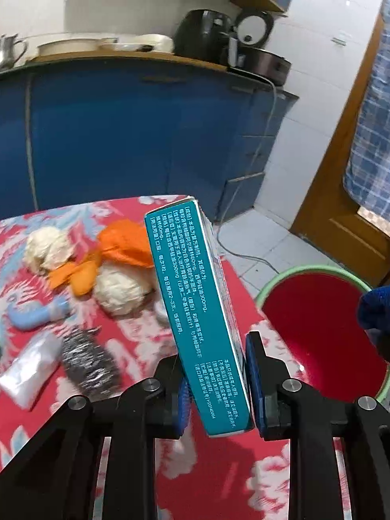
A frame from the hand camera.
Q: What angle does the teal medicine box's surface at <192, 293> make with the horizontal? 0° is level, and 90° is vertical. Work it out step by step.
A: Normal (right, down, forward): x=-0.14, y=-0.03, z=-0.99
Up: x=0.15, y=-0.71, z=-0.68
Result: 47 degrees
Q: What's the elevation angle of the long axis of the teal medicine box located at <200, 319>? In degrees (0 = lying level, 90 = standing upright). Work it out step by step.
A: Ends: upper <170, 202>; lower <236, 433>
Axis, lower to upper (right, down, forward): x=-0.26, y=-0.96, z=0.08
Up: x=0.15, y=-0.71, z=-0.68
Result: 36 degrees
